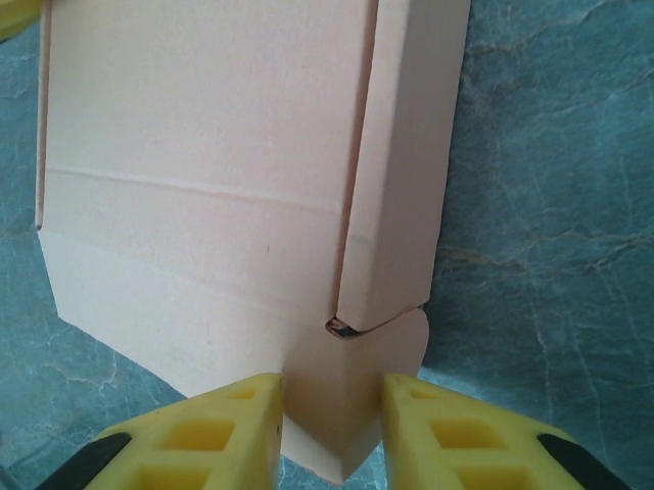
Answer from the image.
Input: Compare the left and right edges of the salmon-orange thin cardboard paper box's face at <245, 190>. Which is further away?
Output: left
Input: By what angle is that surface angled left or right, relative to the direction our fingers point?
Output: 36° left
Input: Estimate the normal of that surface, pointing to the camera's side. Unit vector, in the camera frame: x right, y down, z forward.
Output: (-0.56, 0.05, -0.83)
